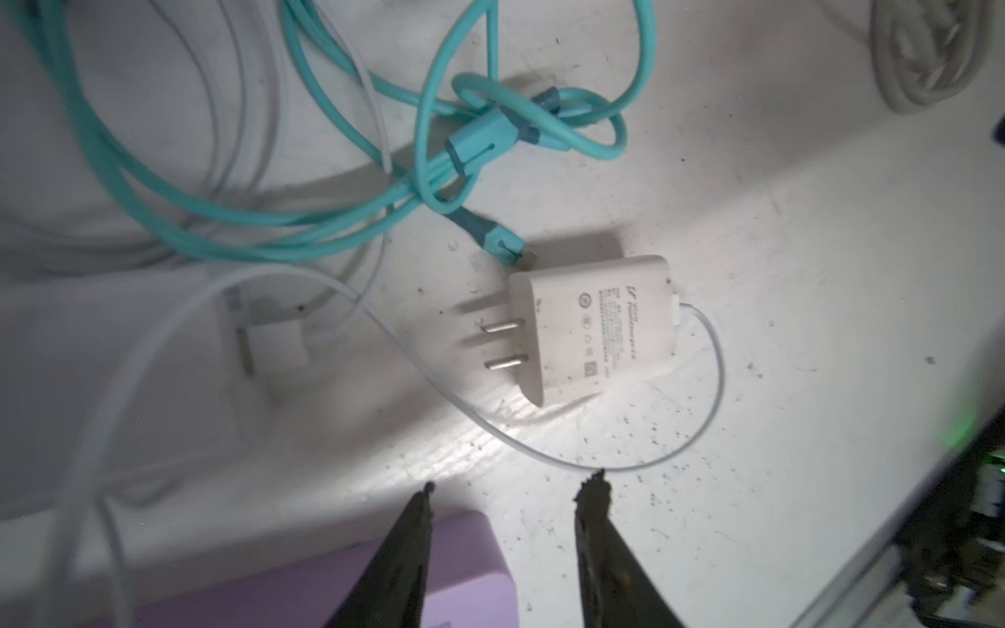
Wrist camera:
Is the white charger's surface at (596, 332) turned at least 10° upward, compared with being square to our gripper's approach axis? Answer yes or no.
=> yes
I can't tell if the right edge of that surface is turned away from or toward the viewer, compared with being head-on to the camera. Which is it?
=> away from the viewer
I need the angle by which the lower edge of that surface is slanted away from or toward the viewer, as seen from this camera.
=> away from the viewer by 8°
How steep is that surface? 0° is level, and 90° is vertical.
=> 1°
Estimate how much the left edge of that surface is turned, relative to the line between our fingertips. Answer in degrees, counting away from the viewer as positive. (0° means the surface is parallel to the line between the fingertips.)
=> -18
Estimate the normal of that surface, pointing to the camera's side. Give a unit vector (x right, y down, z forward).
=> [0.32, 0.07, -0.94]
